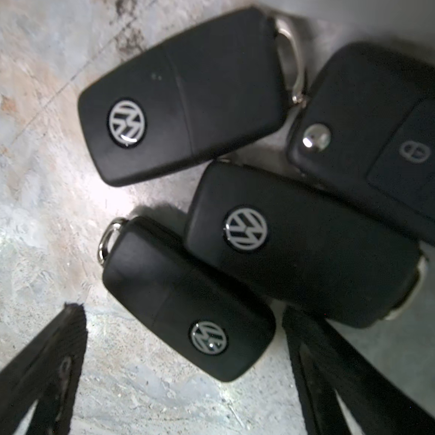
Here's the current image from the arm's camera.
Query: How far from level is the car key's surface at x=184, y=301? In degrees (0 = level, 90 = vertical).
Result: 2 degrees
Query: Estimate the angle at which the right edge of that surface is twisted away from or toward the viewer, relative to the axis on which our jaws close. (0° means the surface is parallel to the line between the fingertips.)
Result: Toward the viewer by 12 degrees
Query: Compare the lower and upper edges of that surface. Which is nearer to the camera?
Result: The upper edge
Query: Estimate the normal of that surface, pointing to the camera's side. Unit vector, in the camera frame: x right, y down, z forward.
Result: (-0.07, 0.18, -0.98)
